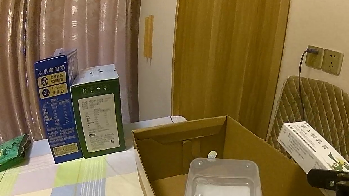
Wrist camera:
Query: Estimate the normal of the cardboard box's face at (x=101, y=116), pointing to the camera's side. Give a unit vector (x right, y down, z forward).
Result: [0.30, 0.29, -0.91]
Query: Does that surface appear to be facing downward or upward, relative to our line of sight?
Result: down
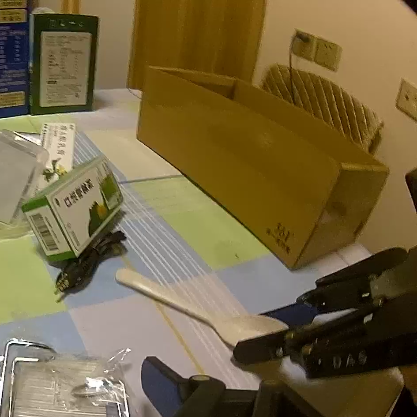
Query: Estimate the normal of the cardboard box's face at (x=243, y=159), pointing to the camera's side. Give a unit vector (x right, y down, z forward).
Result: [-0.73, 0.16, -0.67]
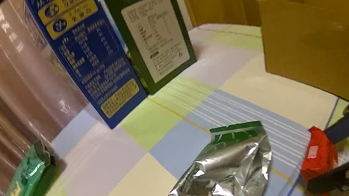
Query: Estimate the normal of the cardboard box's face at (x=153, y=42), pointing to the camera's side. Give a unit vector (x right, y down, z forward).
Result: [0.62, 0.22, -0.75]
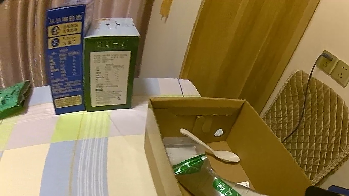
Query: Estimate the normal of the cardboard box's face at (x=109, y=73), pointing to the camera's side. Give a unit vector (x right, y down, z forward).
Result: [0.26, 0.55, -0.80]
